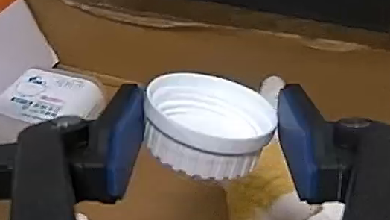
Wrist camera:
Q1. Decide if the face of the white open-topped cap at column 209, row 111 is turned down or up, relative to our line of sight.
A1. up

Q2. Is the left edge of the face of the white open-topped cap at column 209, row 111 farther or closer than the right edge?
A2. closer

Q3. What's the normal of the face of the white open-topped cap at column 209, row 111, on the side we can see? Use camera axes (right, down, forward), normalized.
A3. (0.19, -0.84, -0.50)

